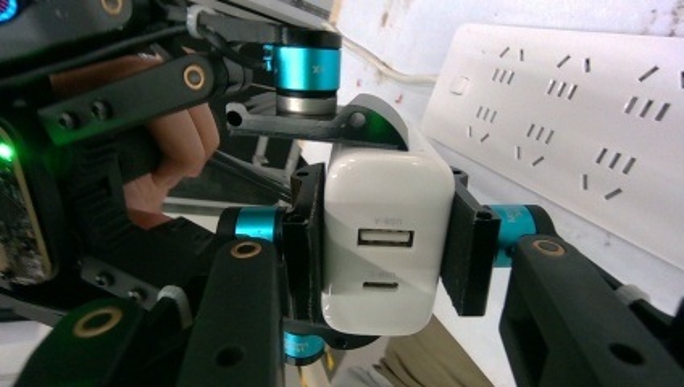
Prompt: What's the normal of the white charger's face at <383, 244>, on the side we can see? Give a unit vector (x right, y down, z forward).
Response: x=0.04, y=0.30, z=-0.95

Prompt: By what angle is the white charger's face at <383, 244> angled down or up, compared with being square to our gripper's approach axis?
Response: 0°

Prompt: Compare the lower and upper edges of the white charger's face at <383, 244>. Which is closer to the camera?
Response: upper

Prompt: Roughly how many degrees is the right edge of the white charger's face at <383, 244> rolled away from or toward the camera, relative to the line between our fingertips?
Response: away by 2°

